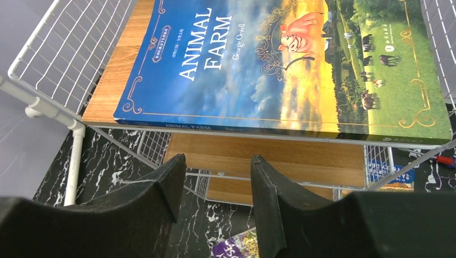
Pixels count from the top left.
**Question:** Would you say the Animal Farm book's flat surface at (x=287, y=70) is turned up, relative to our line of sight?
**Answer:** yes

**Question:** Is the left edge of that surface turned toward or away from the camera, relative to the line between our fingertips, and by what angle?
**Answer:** away by 12 degrees

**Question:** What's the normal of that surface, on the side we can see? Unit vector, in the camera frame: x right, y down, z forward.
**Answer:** [-0.20, -0.40, -0.89]

